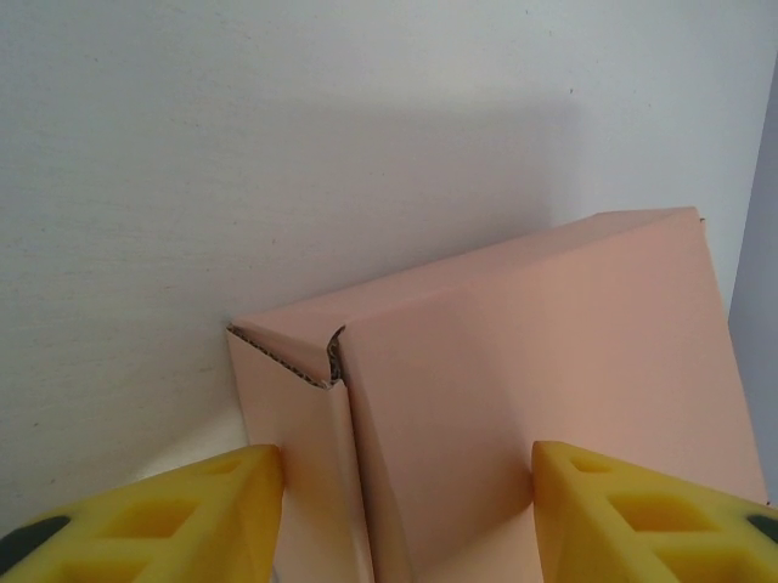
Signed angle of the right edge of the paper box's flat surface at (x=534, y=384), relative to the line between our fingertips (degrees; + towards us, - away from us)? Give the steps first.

Normal (right, down, forward): (0.57, -0.08, -0.82)
Line between the fingertips: (1.00, 0.00, -0.01)
Result: -35

